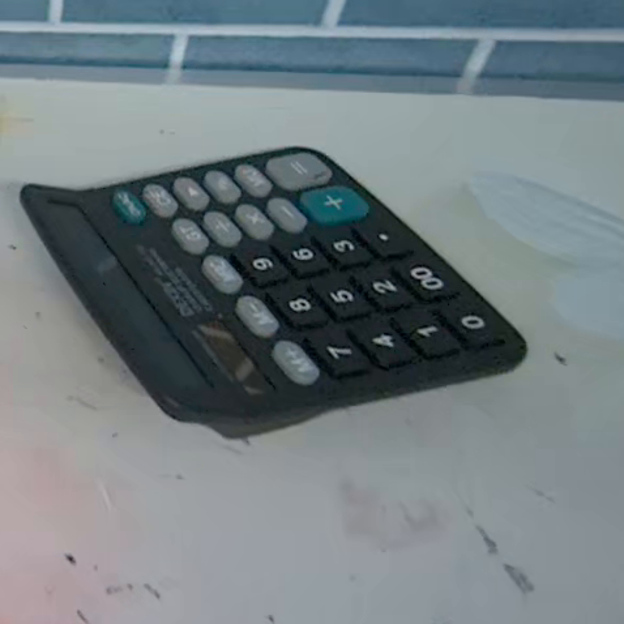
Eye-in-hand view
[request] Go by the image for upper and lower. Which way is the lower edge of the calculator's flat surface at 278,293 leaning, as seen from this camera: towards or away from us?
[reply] Towards.
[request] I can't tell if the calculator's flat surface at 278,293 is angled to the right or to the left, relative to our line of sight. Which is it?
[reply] Right.
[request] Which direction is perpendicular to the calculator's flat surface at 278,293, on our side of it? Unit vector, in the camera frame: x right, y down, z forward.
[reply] [0.33, -0.65, -0.68]
